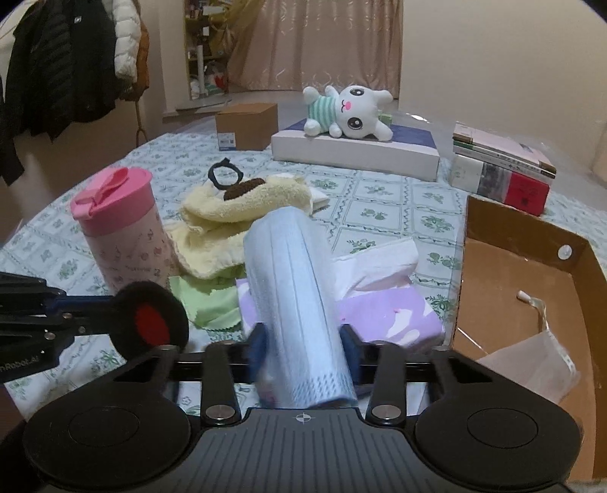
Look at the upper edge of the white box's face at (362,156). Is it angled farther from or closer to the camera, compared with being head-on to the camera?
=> closer to the camera
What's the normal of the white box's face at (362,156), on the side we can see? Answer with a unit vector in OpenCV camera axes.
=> x=-0.33, y=0.44, z=-0.84
